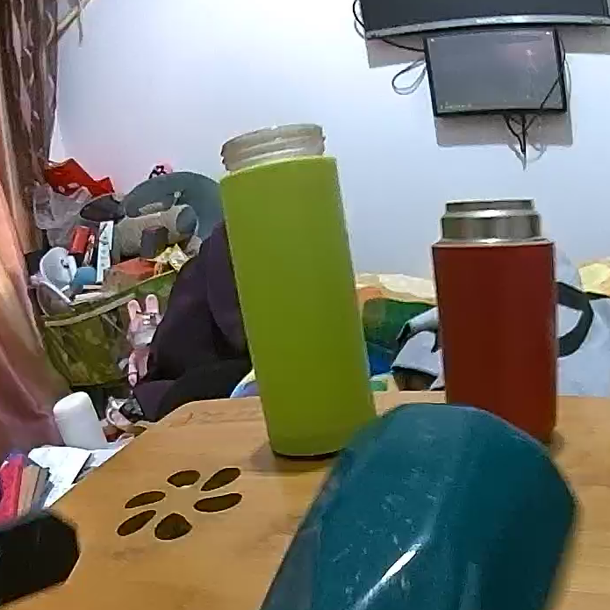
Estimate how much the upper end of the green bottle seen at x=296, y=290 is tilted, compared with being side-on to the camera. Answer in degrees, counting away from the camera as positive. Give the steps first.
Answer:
Ends: upper x=270, y=128; lower x=326, y=454
Axis, lower to upper (right, down, forward): x=-0.18, y=-0.98, z=-0.13
Result: -6
